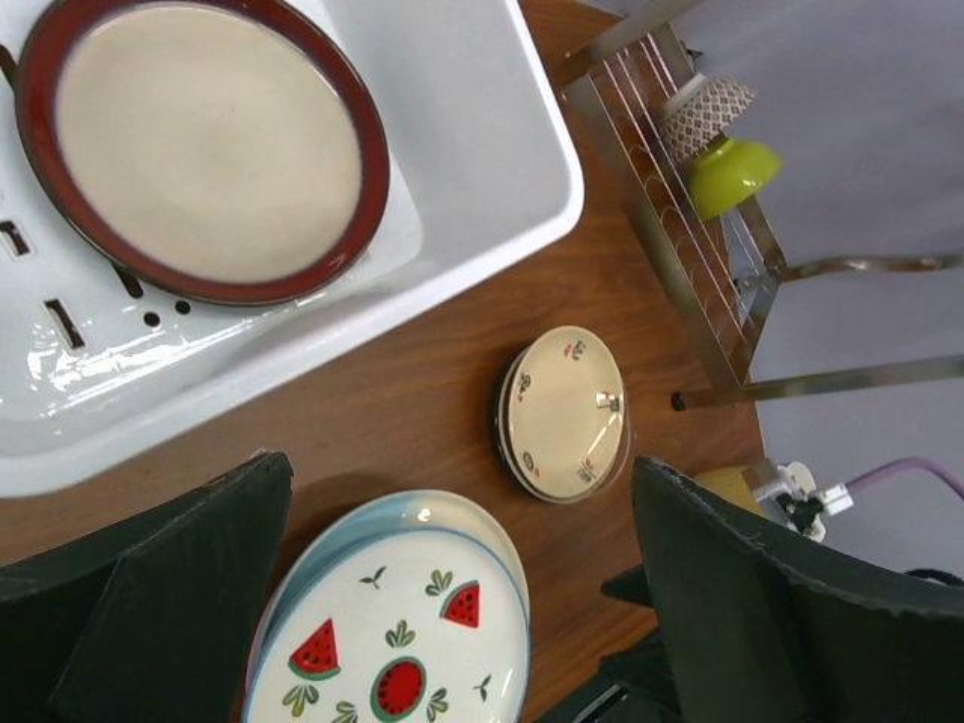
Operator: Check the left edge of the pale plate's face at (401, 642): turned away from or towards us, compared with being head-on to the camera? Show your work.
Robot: Normal (right, down, forward): x=0.59, y=-0.03, z=-0.80
Result: Towards us.
